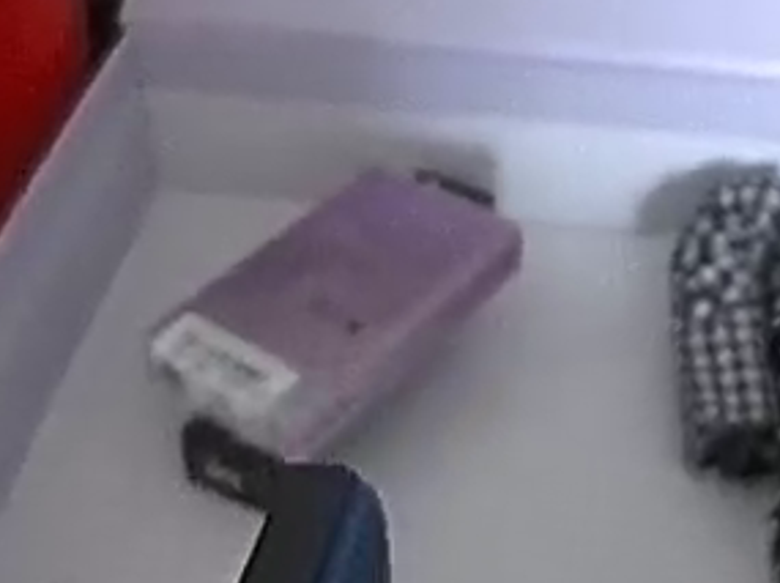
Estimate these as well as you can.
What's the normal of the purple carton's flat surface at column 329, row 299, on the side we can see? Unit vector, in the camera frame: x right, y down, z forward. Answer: x=-0.05, y=-0.75, z=-0.66
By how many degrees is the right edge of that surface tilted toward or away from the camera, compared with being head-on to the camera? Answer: 6 degrees toward the camera
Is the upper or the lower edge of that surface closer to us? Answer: The lower edge
